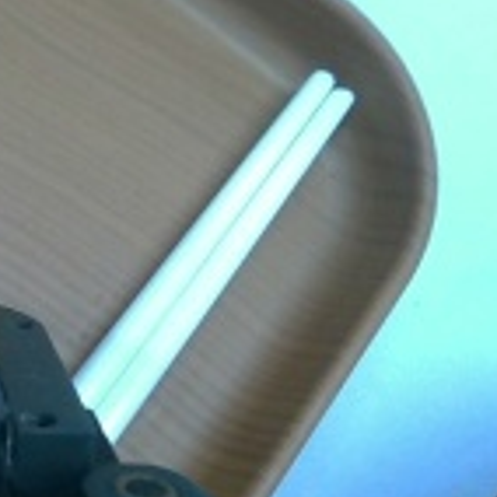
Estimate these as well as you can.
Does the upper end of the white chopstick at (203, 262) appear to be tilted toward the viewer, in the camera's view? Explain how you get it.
Ends: upper (336, 78); lower (86, 423)
Axis, lower to upper (right, down, forward): [0.47, -0.72, 0.51]
Result: No.
